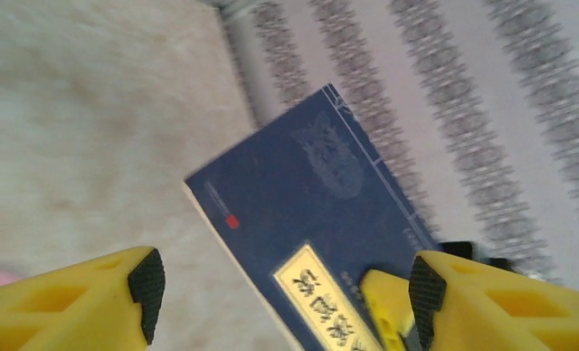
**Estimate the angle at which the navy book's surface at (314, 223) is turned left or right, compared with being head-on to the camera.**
Right by 29 deg.

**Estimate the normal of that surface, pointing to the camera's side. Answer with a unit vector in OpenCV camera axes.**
x=0.42, y=-0.15, z=-0.90

